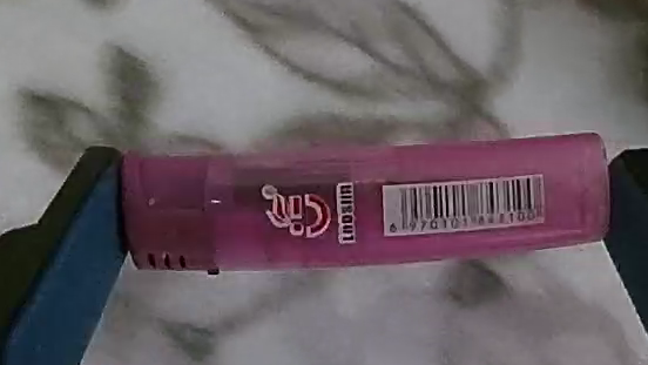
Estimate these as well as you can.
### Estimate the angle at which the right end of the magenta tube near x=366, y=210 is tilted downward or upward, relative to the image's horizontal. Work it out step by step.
Ends: right x=608, y=181; left x=122, y=221
Result: 5° upward

